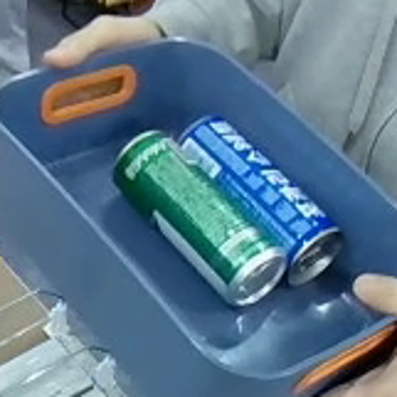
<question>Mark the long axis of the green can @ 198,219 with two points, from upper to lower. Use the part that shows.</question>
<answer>125,147 and 270,292</answer>
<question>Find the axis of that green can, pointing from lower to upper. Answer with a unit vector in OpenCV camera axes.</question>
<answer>[-0.63, -0.63, 0.46]</answer>
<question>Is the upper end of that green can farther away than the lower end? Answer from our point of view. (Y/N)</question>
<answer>Y</answer>
